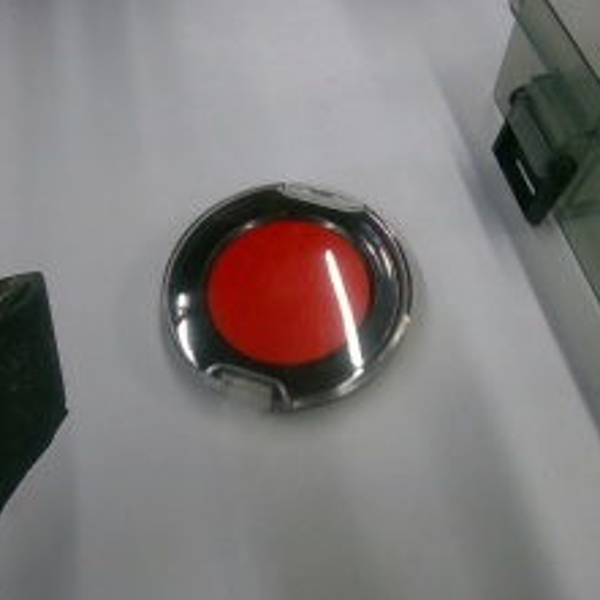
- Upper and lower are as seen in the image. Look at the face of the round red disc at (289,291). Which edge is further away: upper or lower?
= Upper.
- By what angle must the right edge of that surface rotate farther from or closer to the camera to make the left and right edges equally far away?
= Turn it 3° farther from the camera.
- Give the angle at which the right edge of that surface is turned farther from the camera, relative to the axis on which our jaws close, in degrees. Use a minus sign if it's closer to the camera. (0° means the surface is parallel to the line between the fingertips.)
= -1
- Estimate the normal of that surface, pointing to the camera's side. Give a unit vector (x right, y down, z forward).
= x=-0.02, y=-0.42, z=-0.91
